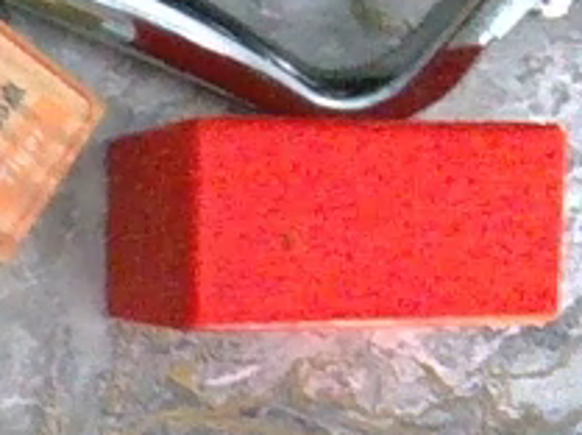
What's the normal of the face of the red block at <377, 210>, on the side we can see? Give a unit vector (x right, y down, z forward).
[0.53, -0.01, -0.85]
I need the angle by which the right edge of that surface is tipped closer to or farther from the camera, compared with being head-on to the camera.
Farther from the camera by 36 deg
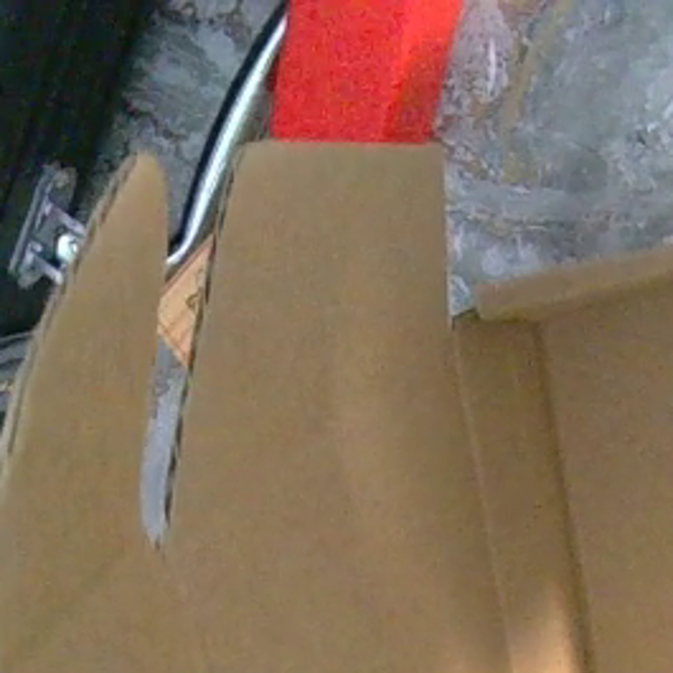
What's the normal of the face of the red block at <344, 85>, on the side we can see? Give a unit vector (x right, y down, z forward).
[-0.39, 0.18, -0.90]
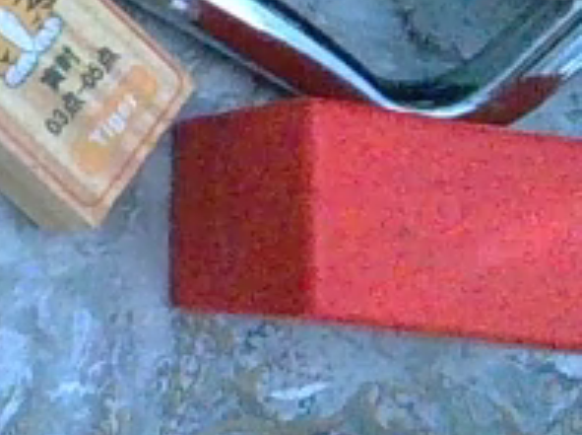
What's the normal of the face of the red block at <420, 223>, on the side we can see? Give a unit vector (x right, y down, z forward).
[0.63, -0.04, -0.77]
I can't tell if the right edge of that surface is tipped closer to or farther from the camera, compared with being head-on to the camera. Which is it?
Farther from the camera
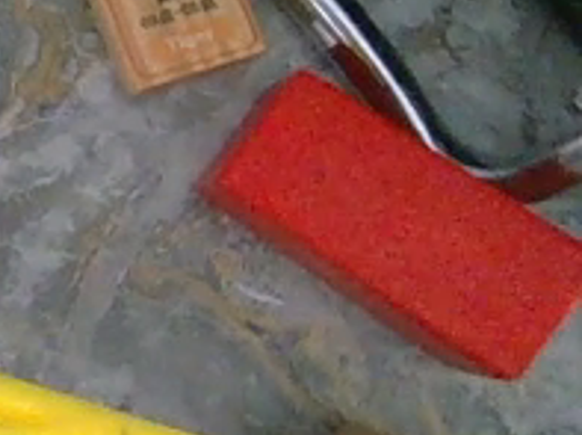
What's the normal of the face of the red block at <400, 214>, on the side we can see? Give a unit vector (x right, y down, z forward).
[0.21, -0.02, -0.98]
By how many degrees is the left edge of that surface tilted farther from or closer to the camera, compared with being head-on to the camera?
Closer to the camera by 16 deg
